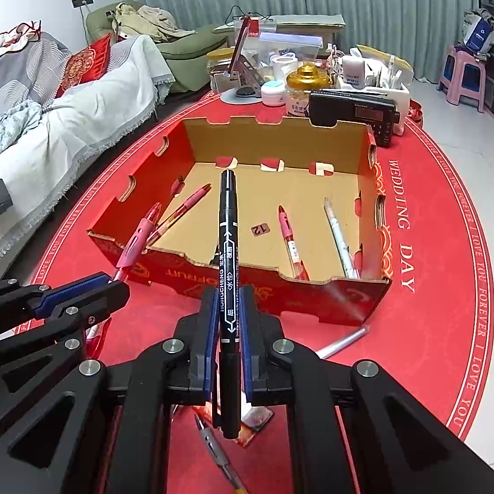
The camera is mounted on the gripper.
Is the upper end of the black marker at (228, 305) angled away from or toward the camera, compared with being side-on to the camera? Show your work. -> Ends: upper (227, 169); lower (230, 438)
Axis, lower to upper (right, down, forward): (-0.04, -0.92, 0.38)
Result: away from the camera
